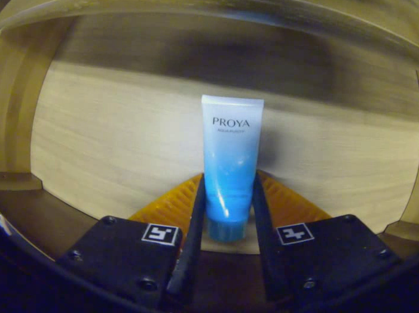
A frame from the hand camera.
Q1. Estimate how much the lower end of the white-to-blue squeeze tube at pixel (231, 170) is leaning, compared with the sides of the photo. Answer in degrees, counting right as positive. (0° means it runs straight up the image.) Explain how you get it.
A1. Ends: lower (224, 241); upper (236, 96)
Result: -5

